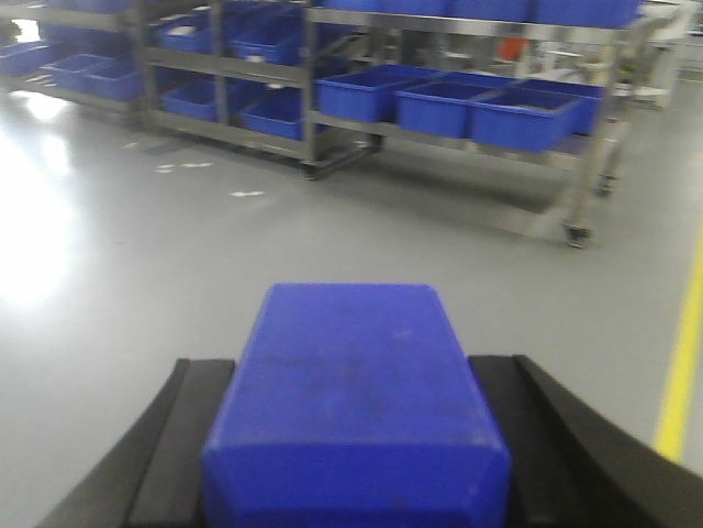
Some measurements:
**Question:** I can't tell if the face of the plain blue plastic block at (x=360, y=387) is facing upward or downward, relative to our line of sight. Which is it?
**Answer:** up

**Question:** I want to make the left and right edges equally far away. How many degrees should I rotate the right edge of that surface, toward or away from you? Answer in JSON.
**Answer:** {"turn": "toward", "degrees": 1}

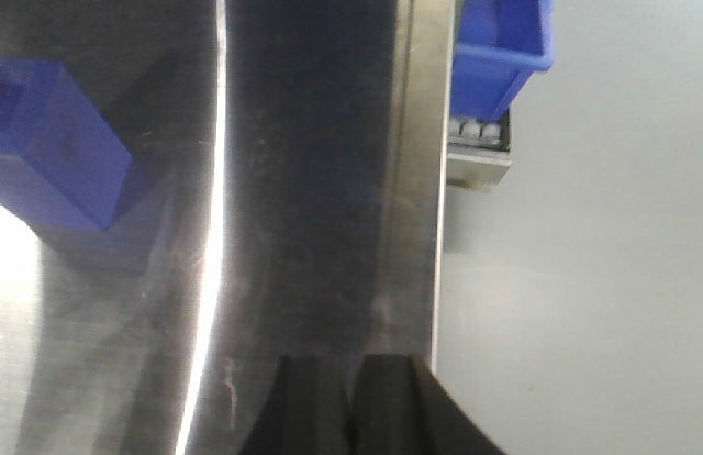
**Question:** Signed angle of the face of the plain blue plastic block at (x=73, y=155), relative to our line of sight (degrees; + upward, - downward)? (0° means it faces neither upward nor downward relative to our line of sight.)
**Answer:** -1

